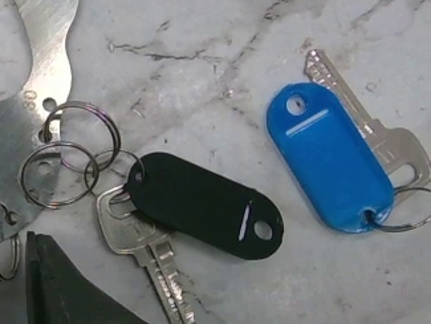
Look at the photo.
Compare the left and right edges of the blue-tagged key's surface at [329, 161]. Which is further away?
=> the right edge
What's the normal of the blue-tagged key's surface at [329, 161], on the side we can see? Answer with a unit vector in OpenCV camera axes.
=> x=0.22, y=-0.09, z=-0.97
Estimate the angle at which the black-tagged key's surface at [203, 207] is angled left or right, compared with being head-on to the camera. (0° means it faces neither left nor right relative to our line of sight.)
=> right by 20 degrees
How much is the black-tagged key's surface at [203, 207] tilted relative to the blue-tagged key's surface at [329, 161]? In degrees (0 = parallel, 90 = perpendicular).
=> 11 degrees
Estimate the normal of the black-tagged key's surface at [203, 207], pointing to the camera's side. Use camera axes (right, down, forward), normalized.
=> x=0.36, y=-0.20, z=-0.91
